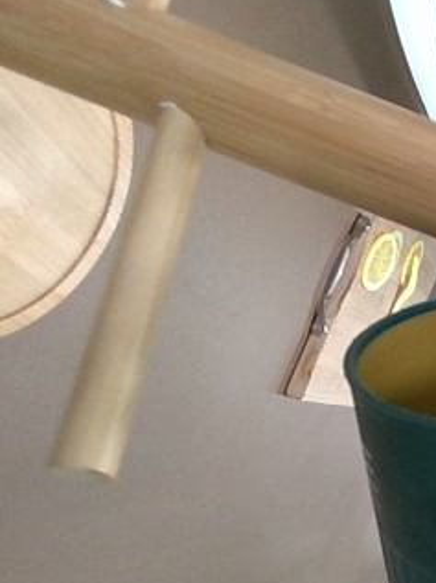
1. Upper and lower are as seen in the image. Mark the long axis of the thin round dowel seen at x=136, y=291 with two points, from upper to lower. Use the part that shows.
x=190, y=113 and x=81, y=473
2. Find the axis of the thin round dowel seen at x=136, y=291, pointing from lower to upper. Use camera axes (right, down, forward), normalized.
[0.22, -0.88, 0.41]
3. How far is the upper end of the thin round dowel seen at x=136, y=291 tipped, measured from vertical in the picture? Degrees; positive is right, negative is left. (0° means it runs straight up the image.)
17
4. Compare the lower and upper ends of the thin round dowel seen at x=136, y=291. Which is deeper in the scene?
upper
